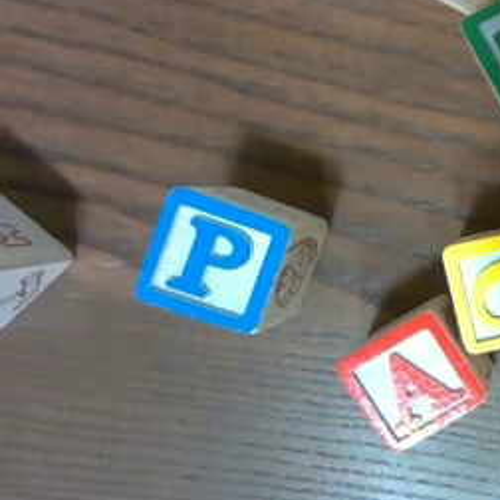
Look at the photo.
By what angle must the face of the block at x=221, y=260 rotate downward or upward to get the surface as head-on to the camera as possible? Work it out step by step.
Normal (right, down, forward): x=-0.38, y=0.08, z=-0.92
Result: Turn it 6° up
